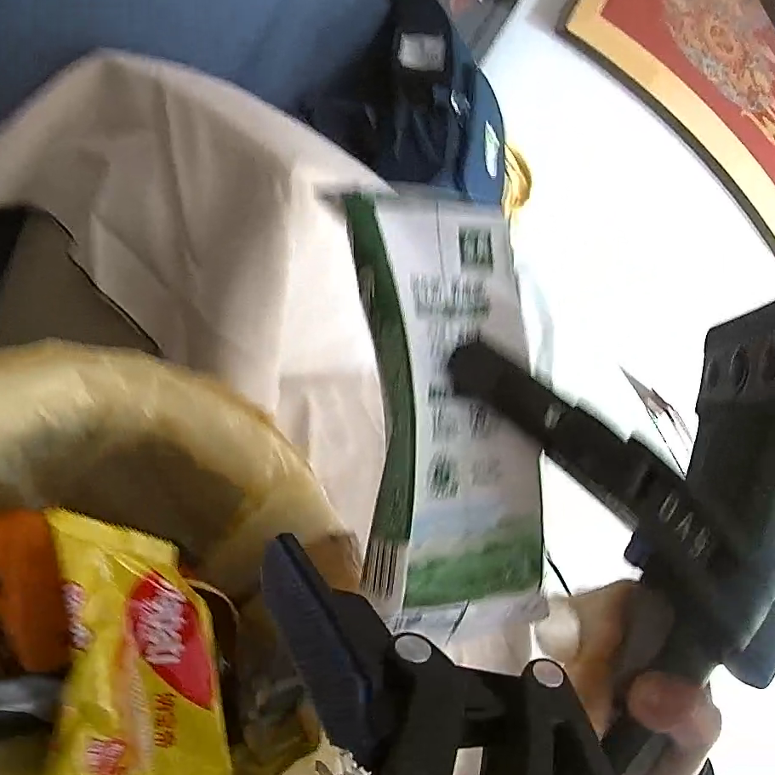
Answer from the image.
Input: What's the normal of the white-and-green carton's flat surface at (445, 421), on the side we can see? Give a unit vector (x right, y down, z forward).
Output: x=0.30, y=-0.14, z=-0.94
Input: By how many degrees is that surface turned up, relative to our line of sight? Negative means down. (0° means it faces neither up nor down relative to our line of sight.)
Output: 5
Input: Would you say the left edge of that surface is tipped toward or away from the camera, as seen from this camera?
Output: toward
